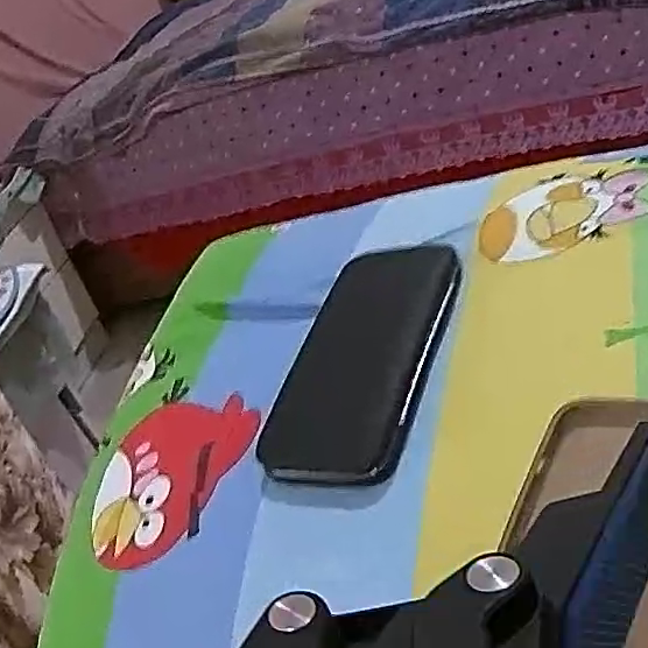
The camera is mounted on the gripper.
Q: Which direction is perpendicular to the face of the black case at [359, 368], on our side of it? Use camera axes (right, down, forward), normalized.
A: [-0.44, -0.71, -0.55]
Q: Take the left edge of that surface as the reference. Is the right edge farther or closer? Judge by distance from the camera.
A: closer
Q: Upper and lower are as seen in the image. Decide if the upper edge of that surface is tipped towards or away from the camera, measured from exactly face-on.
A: away
